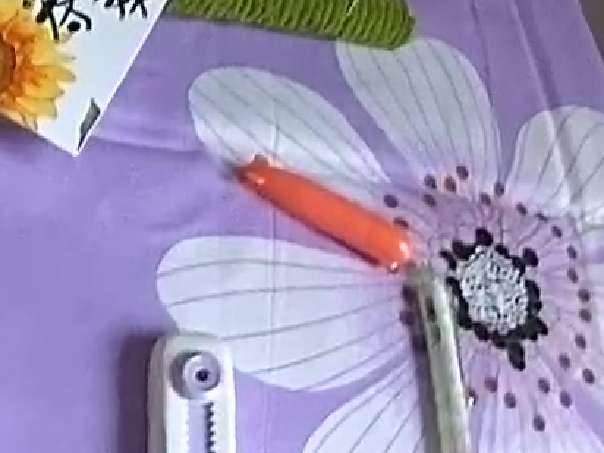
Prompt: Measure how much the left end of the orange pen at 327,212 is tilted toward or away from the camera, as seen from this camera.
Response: 8 degrees toward

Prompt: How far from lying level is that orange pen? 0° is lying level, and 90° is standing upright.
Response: 1 degree

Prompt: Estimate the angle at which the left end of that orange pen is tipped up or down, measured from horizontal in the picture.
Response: 28 degrees up

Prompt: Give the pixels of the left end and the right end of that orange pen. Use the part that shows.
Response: 240,166 and 412,258

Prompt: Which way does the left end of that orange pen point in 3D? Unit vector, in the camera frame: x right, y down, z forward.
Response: [-0.89, -0.45, -0.11]

